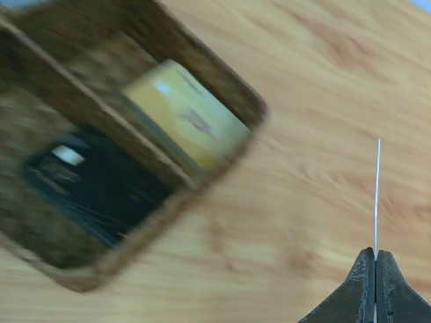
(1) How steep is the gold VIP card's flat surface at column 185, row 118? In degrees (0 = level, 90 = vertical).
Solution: 0°
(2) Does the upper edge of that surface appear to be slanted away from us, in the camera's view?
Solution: Yes
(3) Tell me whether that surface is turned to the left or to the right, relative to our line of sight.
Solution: Right
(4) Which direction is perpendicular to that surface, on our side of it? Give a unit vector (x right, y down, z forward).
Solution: [0.18, -0.39, -0.91]
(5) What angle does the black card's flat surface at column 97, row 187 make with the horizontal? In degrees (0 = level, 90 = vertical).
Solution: 1°
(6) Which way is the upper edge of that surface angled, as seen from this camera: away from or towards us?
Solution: Away
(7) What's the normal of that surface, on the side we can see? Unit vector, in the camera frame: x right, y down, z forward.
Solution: [0.17, -0.38, -0.91]
